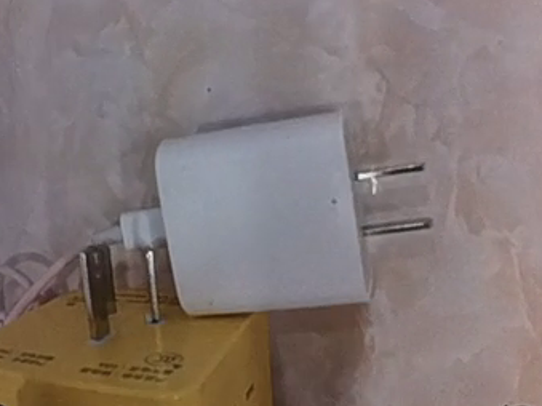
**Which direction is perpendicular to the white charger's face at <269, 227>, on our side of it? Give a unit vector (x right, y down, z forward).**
x=-0.20, y=0.17, z=-0.96

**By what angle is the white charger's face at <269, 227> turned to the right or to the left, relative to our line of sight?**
left by 12 degrees

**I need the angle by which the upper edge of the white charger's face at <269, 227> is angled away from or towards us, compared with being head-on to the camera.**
towards by 12 degrees

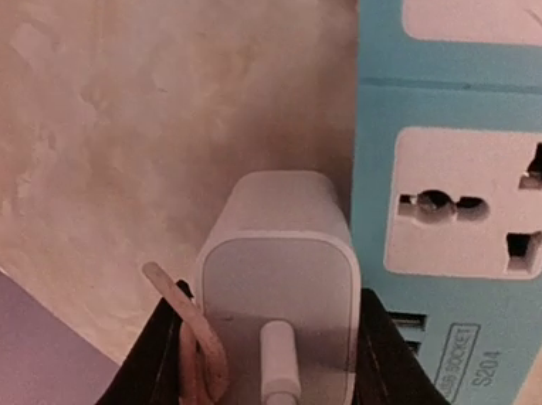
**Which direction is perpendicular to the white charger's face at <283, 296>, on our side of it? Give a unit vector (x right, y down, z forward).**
x=-0.05, y=0.32, z=-0.95

